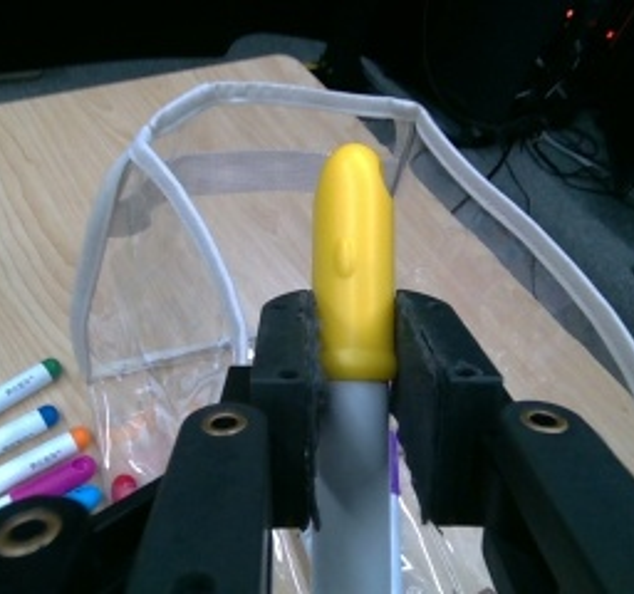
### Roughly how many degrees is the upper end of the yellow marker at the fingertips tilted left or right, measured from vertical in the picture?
0°

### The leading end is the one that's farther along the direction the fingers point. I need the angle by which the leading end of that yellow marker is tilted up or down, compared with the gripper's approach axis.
57° up

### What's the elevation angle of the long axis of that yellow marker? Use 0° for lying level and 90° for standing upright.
21°

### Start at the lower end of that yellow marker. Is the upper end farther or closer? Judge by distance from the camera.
farther

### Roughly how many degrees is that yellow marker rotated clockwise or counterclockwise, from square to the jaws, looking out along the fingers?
1° clockwise

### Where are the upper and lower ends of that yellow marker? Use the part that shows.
[356, 144] and [356, 379]

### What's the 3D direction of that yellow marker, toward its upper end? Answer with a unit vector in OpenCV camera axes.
[0.02, -0.96, 0.26]

